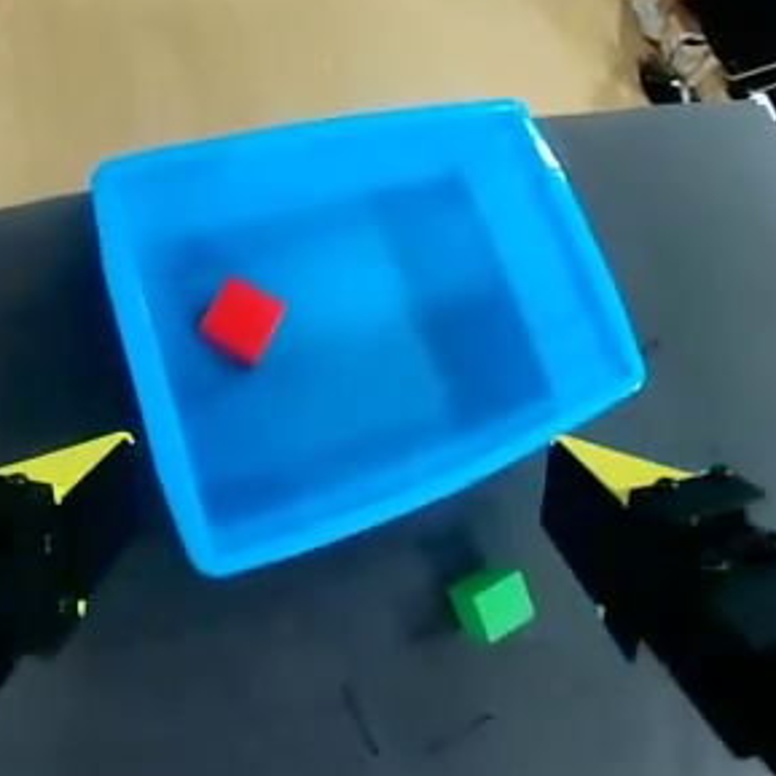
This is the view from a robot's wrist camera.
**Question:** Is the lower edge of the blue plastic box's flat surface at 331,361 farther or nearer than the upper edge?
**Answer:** nearer

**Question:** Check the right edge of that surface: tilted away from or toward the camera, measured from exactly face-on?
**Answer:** away

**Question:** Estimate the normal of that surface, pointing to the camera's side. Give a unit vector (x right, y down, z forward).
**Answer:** (0.36, -0.13, -0.92)

